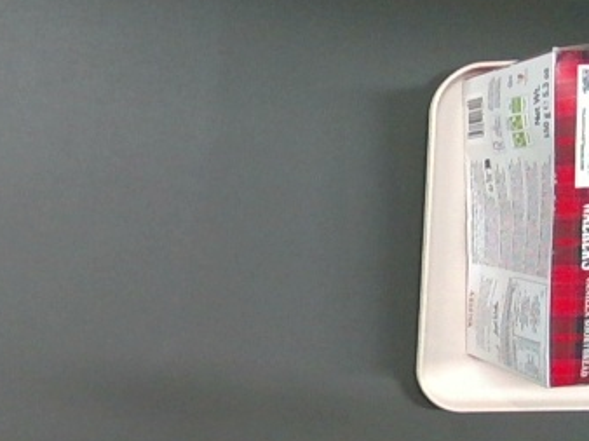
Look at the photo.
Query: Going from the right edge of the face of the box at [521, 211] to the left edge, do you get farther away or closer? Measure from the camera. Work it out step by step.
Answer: Normal (right, down, forward): (-0.97, 0.06, -0.23)
Result: Farther away
